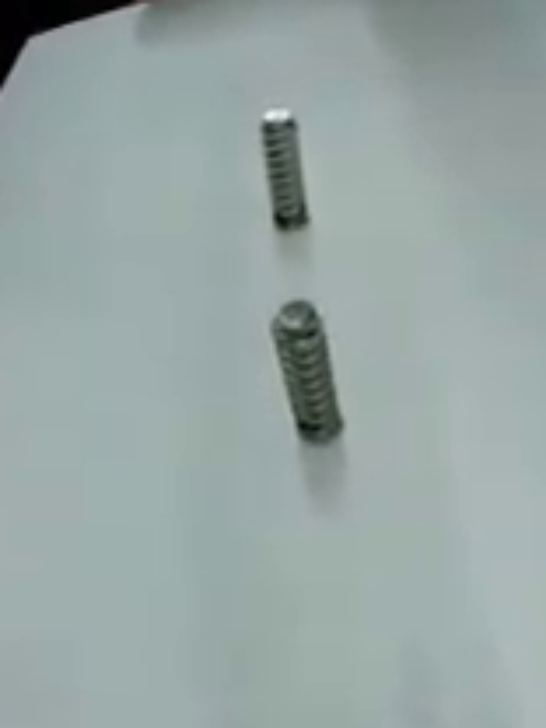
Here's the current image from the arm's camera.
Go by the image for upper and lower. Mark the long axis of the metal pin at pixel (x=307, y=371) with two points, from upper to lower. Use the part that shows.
(x=292, y=302) and (x=323, y=440)
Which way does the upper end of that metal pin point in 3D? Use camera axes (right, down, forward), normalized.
[-0.19, -0.65, -0.74]
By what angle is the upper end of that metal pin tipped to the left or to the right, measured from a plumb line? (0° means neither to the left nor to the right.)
1° to the left.
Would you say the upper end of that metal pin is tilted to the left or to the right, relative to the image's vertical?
To the left.
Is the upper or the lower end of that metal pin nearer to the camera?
The upper end.
